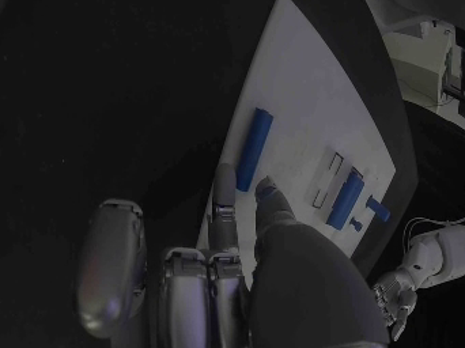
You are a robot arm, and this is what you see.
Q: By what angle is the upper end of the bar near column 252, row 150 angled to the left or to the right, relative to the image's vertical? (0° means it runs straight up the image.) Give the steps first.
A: Ends: upper column 265, row 110; lower column 239, row 190
Result: to the right by 17 deg
